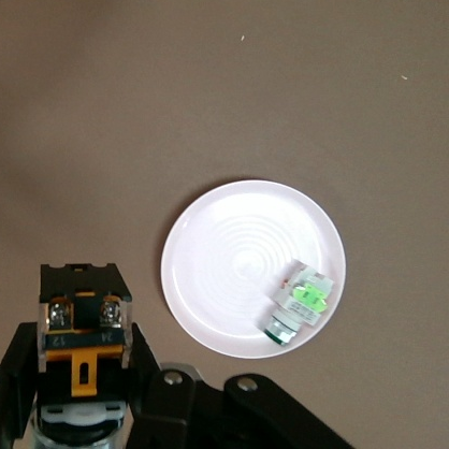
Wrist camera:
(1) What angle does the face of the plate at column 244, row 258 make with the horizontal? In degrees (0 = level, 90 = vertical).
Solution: 1 degree
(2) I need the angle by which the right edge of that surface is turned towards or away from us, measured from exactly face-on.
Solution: 15 degrees away from us
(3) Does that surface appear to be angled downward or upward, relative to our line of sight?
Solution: downward
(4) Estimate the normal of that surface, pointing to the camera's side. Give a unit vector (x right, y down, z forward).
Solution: [0.21, 0.15, -0.97]
